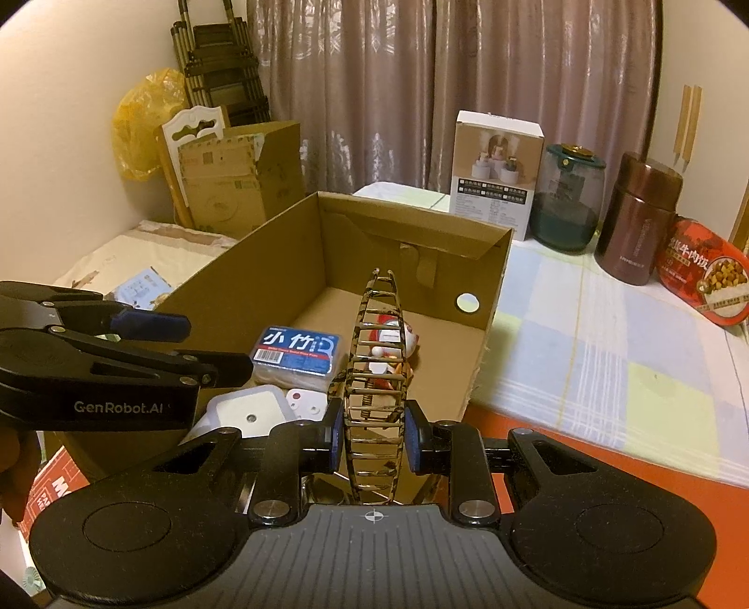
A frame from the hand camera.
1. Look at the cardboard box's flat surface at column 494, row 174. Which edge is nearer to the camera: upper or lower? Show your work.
Normal (right, down, forward): (-0.29, 0.62, -0.73)
Result: Upper.
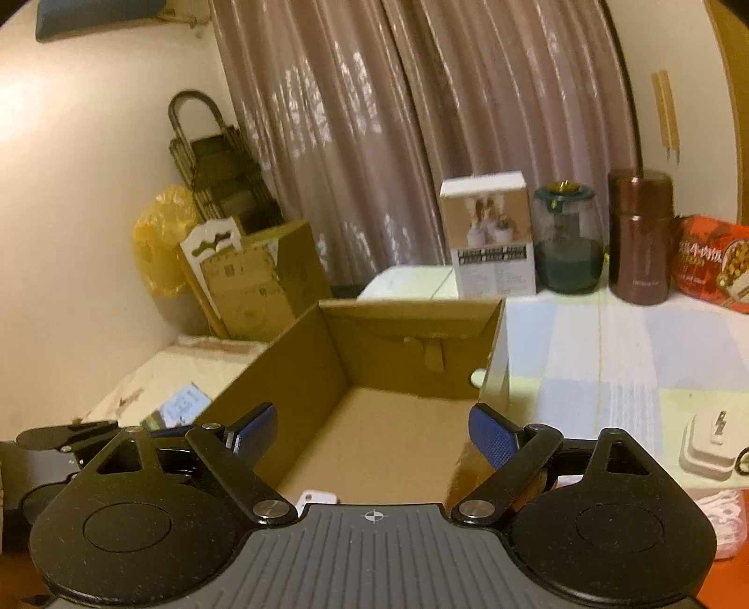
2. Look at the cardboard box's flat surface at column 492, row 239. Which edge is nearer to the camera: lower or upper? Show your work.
Normal (right, down, forward): (-0.28, 0.50, -0.82)
Result: Upper.
